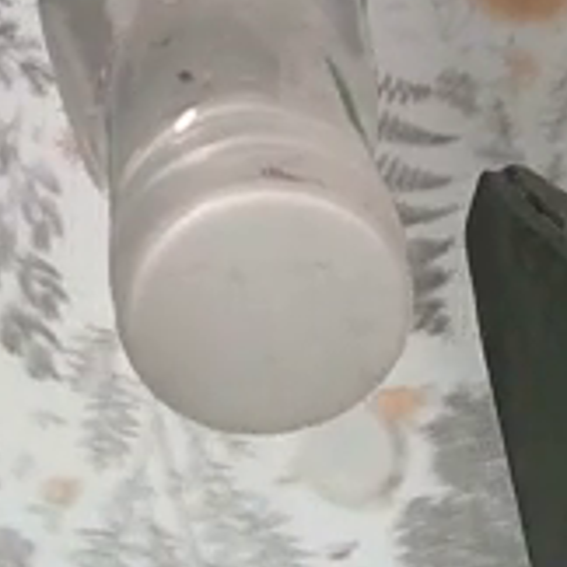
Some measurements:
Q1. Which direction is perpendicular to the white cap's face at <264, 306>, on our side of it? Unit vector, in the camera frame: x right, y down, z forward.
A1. x=0.07, y=0.52, z=-0.85

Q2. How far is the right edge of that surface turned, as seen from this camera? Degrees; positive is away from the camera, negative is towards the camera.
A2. 4

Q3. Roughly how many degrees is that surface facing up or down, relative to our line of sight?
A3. down by 32 degrees

